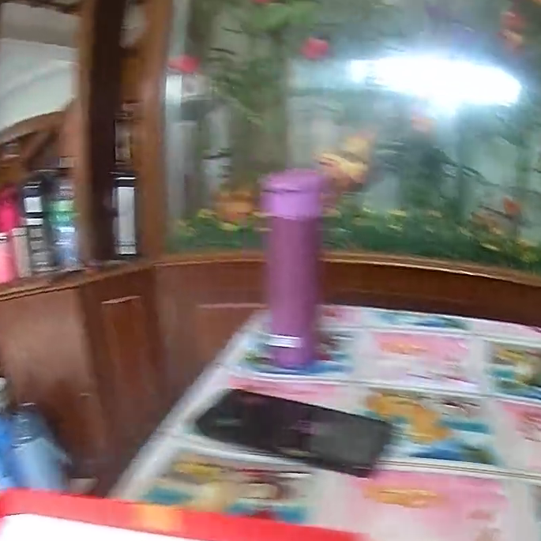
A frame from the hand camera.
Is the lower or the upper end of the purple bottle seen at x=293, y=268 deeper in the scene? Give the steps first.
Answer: Ends: upper x=293, y=169; lower x=295, y=368
Axis, lower to upper (right, down, forward): [-0.04, -0.98, -0.19]
Result: The lower end.
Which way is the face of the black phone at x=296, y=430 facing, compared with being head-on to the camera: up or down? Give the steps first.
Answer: Normal (right, down, forward): [0.01, -0.97, -0.23]
Result: Up.
